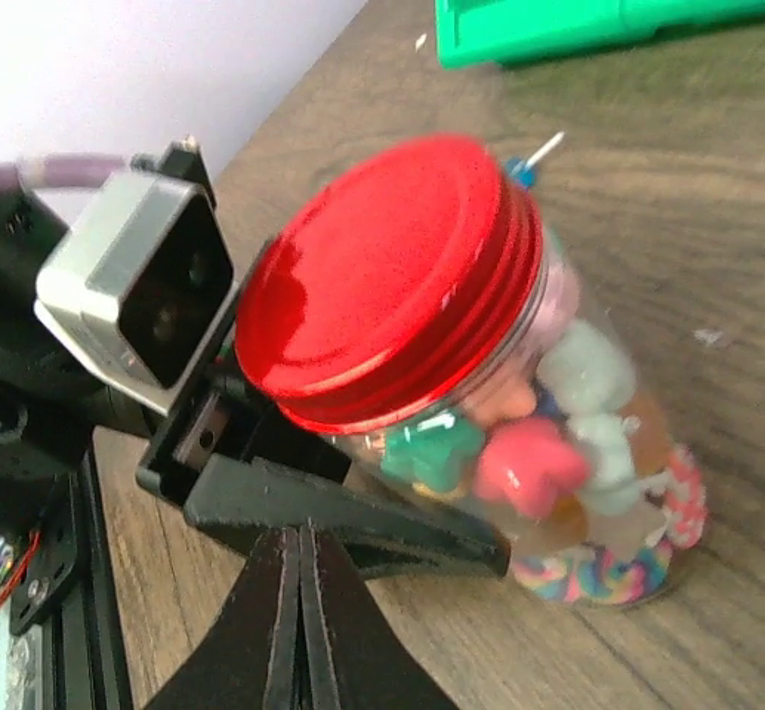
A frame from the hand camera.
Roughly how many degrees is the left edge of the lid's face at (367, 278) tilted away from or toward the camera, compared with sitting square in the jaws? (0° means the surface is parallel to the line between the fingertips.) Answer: Away by 41°.
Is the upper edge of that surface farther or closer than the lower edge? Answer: Farther.
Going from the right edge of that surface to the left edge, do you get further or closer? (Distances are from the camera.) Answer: Further.
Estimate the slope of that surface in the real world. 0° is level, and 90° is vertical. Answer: 2°.
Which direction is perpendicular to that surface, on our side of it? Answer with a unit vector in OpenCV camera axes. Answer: x=-0.56, y=-0.50, z=-0.65
